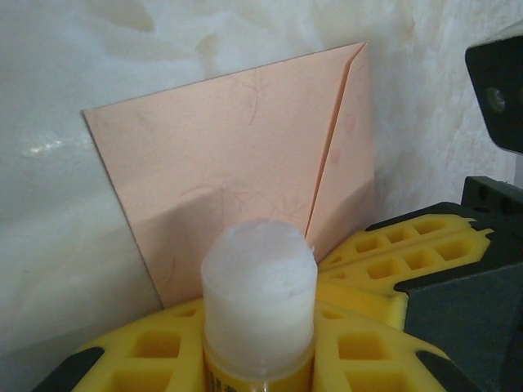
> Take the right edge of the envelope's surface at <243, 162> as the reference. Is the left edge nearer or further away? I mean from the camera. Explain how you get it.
Normal (right, down, forward): x=0.70, y=0.11, z=-0.71
Result: nearer
